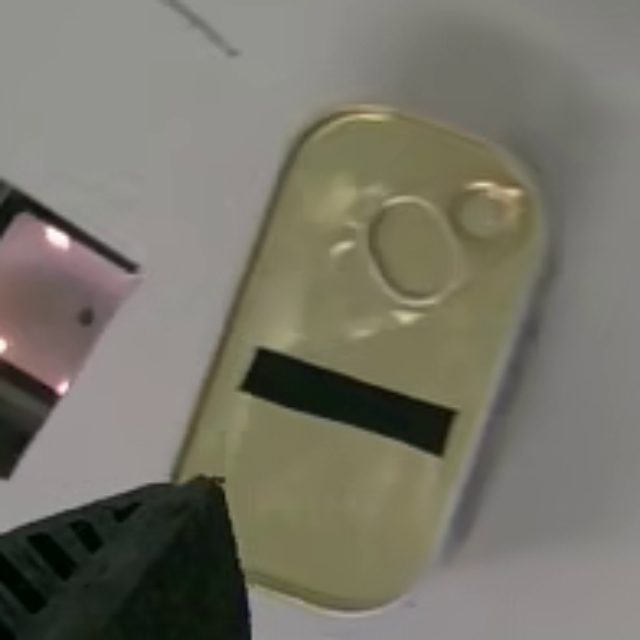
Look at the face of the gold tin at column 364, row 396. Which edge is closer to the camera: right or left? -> the right edge
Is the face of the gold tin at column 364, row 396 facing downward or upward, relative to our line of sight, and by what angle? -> upward by 2°
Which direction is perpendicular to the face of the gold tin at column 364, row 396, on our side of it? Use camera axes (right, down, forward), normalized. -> x=-0.24, y=-0.08, z=-0.97
